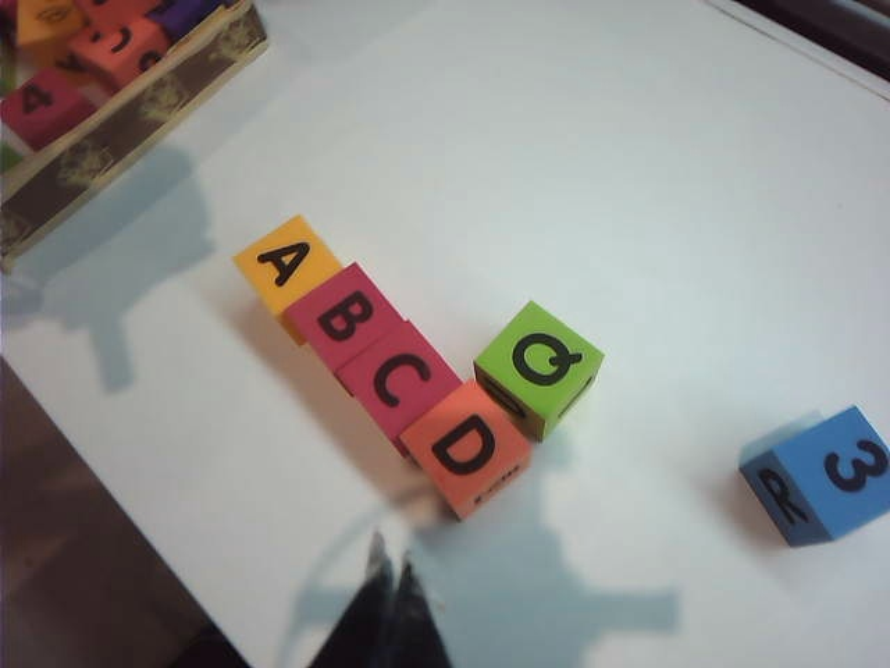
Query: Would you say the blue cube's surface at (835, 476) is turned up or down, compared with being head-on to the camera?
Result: Up
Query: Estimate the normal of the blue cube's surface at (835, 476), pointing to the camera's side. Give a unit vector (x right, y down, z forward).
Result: x=-0.08, y=-0.38, z=-0.92
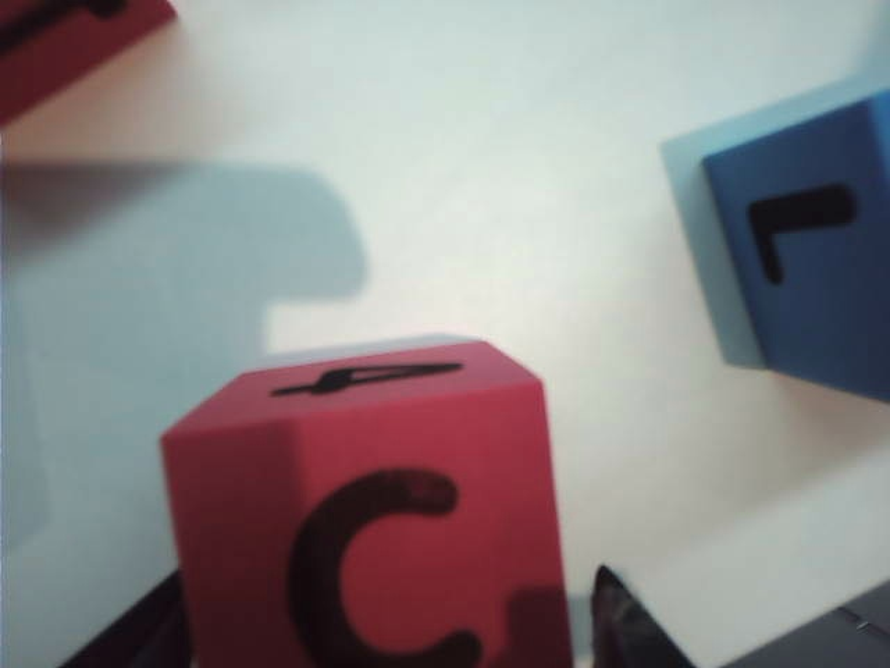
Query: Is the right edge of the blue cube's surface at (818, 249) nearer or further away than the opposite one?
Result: Nearer
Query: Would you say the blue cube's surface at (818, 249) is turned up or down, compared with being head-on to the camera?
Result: Down
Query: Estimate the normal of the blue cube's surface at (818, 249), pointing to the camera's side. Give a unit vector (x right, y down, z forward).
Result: x=-0.94, y=0.34, z=-0.04
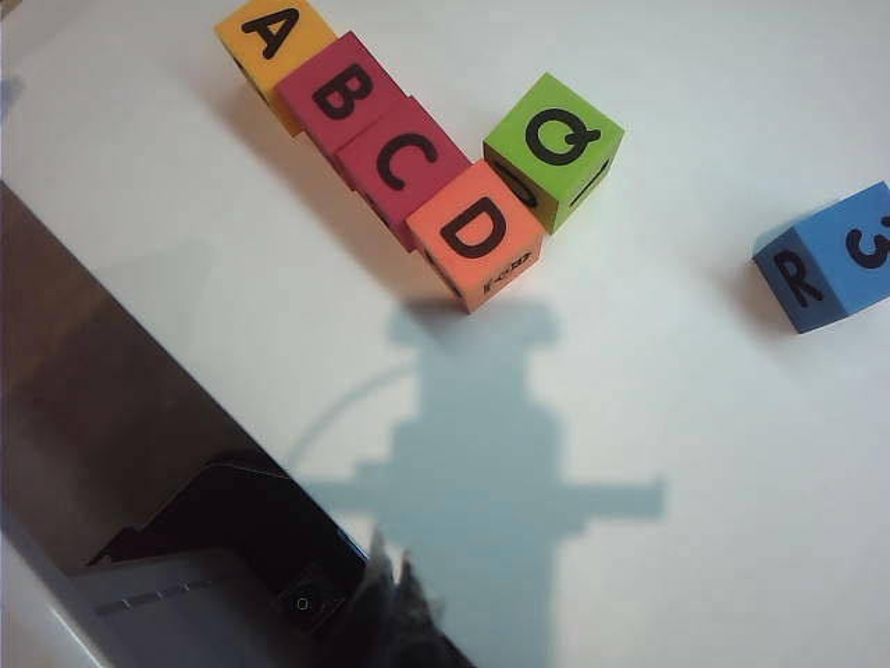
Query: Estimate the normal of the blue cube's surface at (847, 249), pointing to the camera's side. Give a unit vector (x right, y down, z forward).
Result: x=-0.06, y=-0.18, z=-0.98
